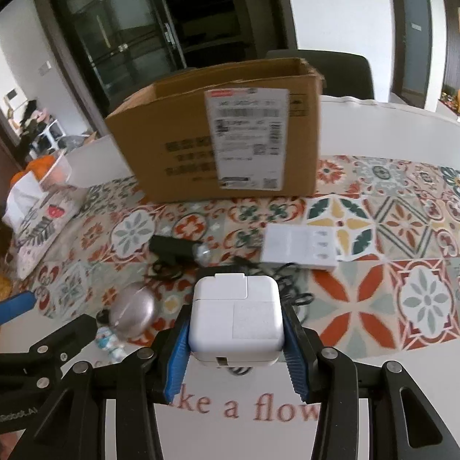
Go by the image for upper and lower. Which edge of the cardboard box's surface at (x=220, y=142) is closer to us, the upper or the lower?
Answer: Upper.
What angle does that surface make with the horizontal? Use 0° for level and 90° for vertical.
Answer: 89 degrees.
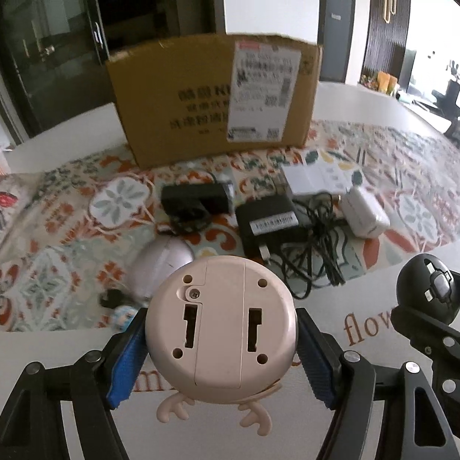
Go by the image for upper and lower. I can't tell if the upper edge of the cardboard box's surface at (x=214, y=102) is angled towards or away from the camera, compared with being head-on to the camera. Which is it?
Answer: Towards.
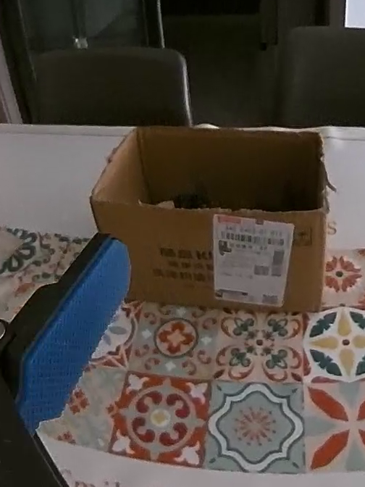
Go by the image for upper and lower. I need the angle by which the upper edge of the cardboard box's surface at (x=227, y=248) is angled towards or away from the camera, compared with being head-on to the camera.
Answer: 46 degrees towards.
